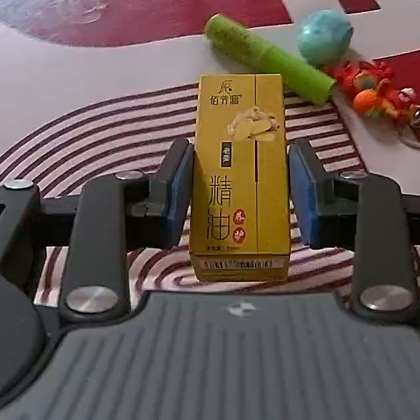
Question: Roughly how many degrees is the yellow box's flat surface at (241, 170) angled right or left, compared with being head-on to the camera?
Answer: 3 degrees left

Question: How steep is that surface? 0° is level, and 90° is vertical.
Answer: 8 degrees

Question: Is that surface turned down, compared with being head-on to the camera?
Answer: no

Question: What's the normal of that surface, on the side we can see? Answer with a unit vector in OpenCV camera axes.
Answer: (-0.09, -0.47, -0.88)

